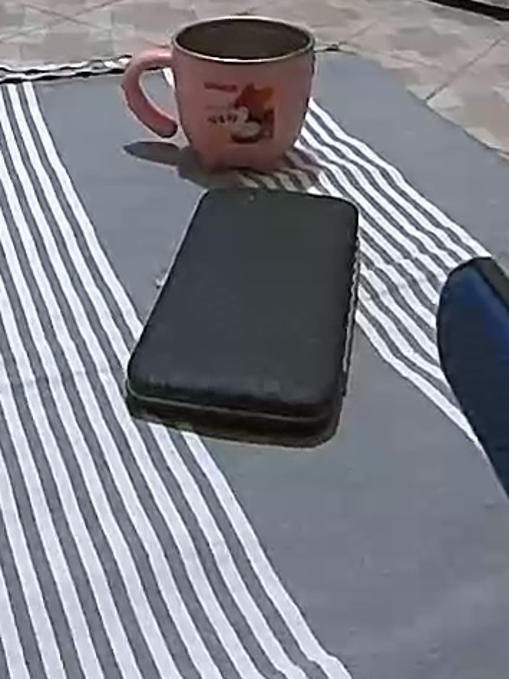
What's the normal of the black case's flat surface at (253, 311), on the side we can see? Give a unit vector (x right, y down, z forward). x=0.06, y=-0.77, z=-0.63
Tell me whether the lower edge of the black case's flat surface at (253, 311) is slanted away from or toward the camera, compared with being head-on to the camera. Toward.
